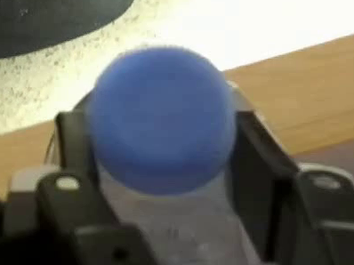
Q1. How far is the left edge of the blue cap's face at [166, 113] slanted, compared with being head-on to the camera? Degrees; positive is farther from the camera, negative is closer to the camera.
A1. -4

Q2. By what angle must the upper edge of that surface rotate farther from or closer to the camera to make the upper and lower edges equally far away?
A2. turn it 19° closer to the camera

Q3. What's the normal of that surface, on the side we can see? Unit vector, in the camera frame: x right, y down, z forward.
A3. (0.07, -0.29, -0.95)

